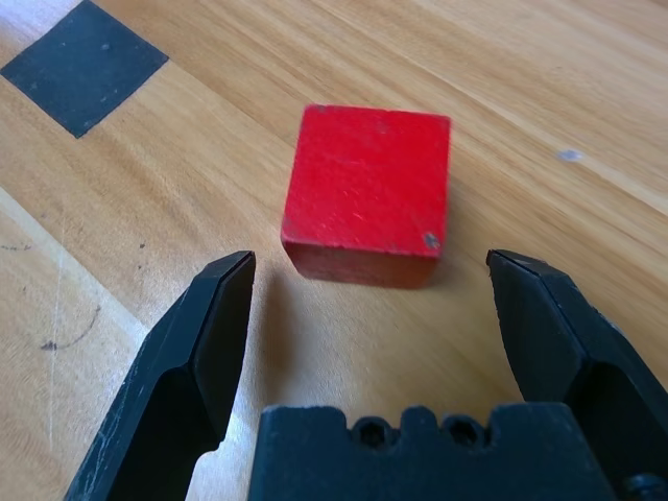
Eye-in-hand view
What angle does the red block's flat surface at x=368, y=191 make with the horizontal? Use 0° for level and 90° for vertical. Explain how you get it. Normal (right, down, forward): (-0.03, -0.30, -0.95)
Up: (-0.04, -0.31, -0.95)
Result: 1°.
